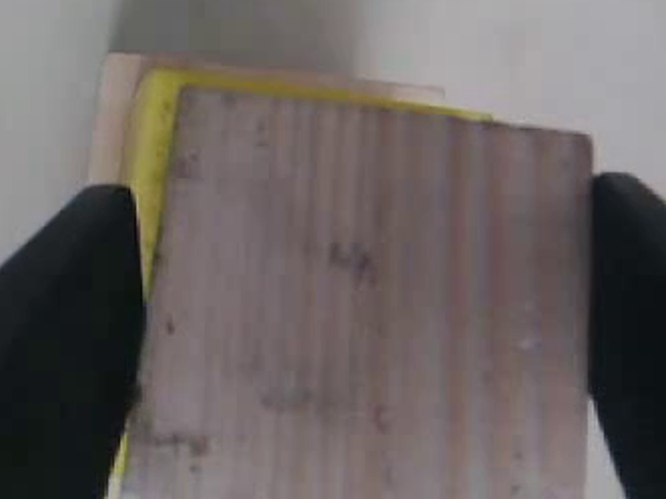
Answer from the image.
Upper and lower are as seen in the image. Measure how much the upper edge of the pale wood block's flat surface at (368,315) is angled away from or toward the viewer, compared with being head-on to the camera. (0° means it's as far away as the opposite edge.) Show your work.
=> Normal (right, down, forward): (0.06, 0.03, -1.00)
Result: 5° toward the viewer
